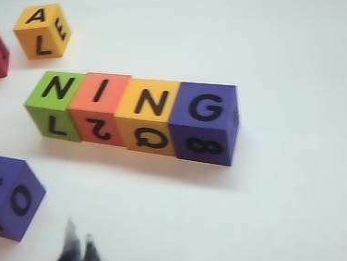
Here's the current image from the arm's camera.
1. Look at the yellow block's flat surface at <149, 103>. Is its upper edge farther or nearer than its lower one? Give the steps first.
Normal (right, down, forward): x=-0.16, y=-0.62, z=-0.77
Result: farther
